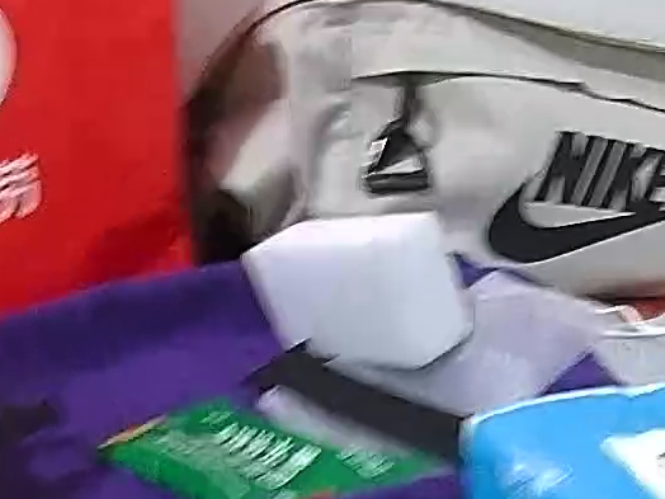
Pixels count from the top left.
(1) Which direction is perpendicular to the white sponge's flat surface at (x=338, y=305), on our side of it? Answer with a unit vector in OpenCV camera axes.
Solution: [-0.71, 0.29, -0.64]
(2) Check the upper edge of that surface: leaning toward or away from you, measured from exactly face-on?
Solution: toward me
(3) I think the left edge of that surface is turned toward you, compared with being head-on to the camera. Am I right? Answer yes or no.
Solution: no
